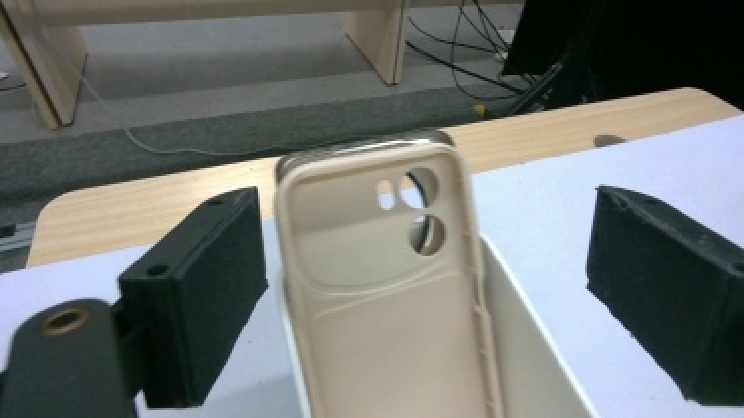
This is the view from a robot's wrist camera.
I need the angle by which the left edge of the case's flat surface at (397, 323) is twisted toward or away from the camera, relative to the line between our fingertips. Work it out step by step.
Normal (right, down, forward): (0.27, 0.15, -0.95)
Line between the fingertips: (1.00, 0.01, -0.05)
Result: toward the camera by 18°
